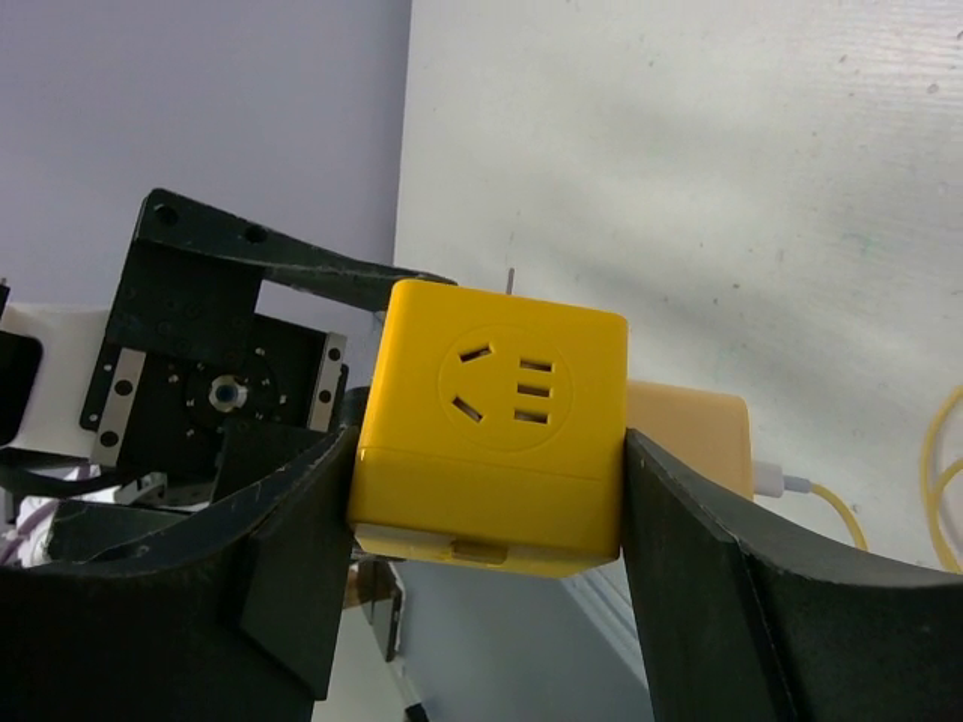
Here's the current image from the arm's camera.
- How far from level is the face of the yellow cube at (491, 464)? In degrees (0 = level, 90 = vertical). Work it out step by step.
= Normal (right, down, forward): x=0.08, y=-0.40, z=-0.91
Up: x=-0.88, y=0.10, z=-0.47
Result: 71°
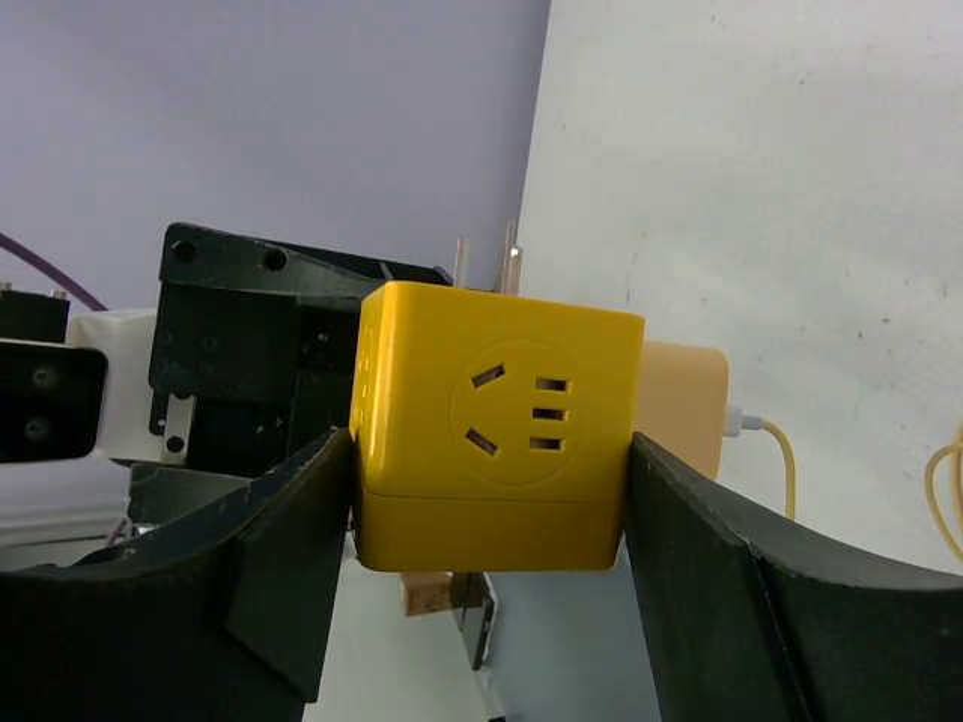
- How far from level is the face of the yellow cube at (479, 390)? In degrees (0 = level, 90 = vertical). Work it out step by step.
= Normal (right, down, forward): x=0.19, y=0.04, z=-0.98
Up: x=-0.95, y=0.03, z=-0.32
Result: 82°
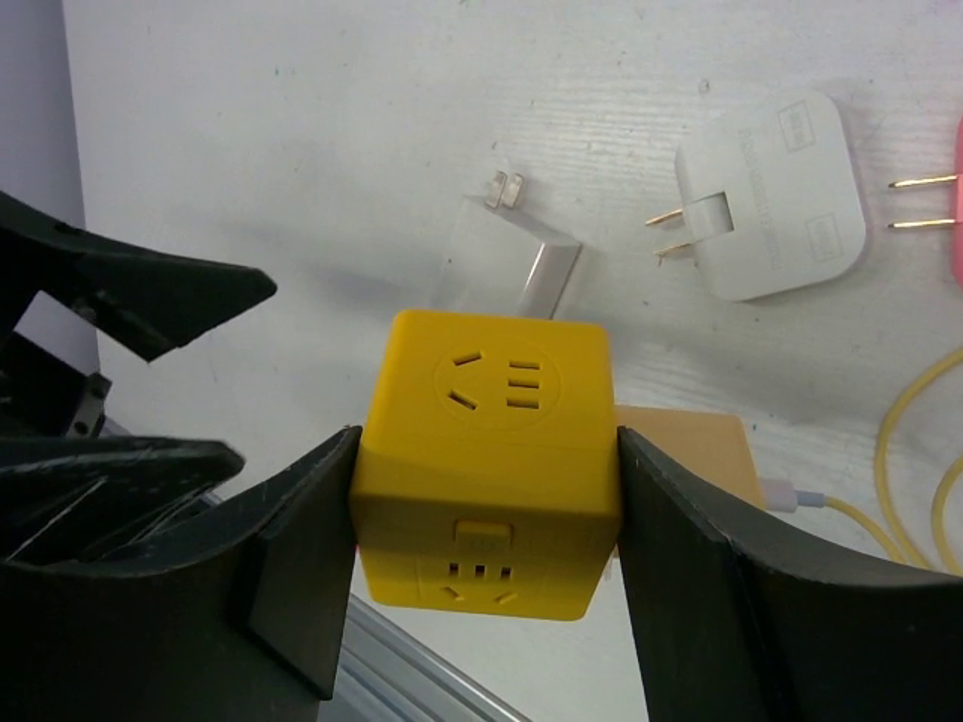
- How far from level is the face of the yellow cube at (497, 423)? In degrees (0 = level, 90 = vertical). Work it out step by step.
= Normal (right, down, forward): x=0.04, y=-0.66, z=-0.75
Up: x=-0.63, y=0.16, z=-0.76
Result: 64°
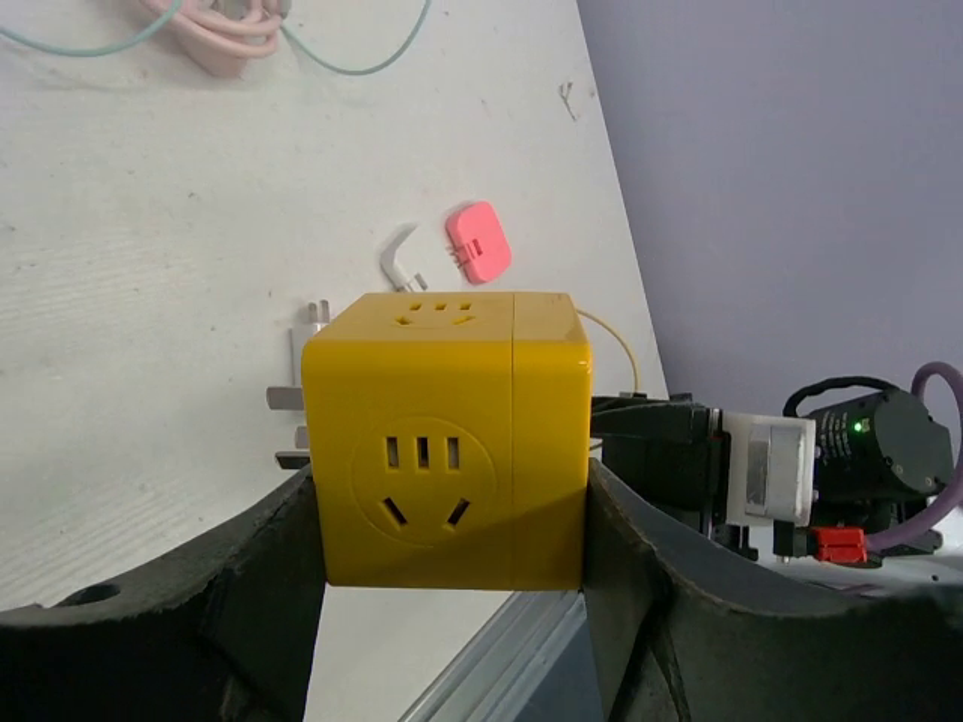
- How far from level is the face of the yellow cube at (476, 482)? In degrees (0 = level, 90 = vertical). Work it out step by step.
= Normal (right, down, forward): x=-0.04, y=0.32, z=-0.95
Up: x=0.76, y=-0.10, z=-0.64
Result: 58°
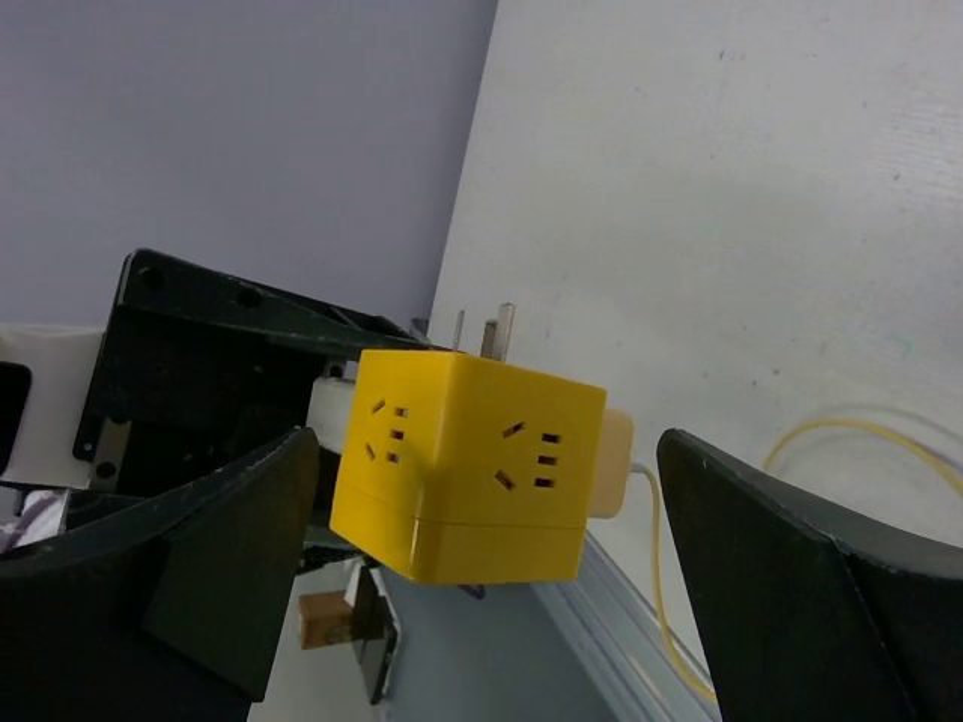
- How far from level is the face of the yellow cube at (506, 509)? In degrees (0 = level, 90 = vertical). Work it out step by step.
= Normal (right, down, forward): x=0.51, y=0.02, z=-0.86
Up: x=-0.89, y=-0.04, z=-0.46
Result: 87°
